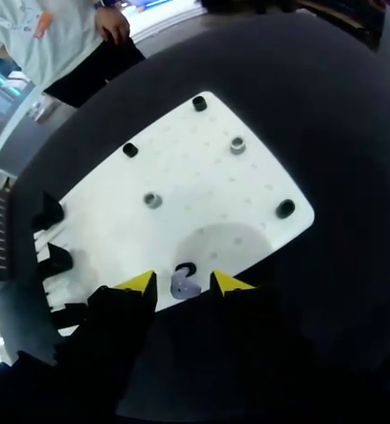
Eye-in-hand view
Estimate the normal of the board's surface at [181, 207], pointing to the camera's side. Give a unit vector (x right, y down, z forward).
(-0.29, -0.23, -0.93)
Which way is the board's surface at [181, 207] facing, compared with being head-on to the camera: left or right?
Left.
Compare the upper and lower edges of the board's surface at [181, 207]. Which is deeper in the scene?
The upper edge.
